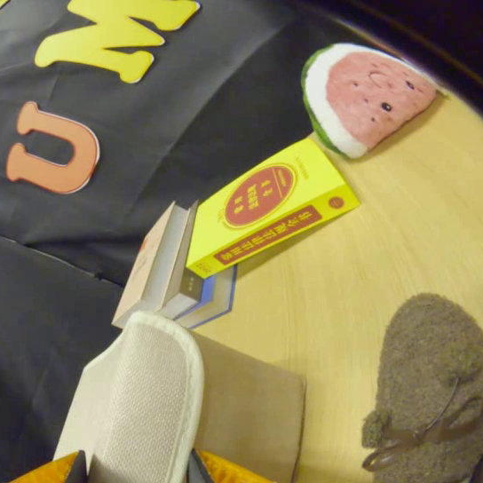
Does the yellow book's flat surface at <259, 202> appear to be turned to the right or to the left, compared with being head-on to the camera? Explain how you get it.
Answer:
Normal (right, down, forward): [-0.64, -0.56, -0.53]
Result: to the left
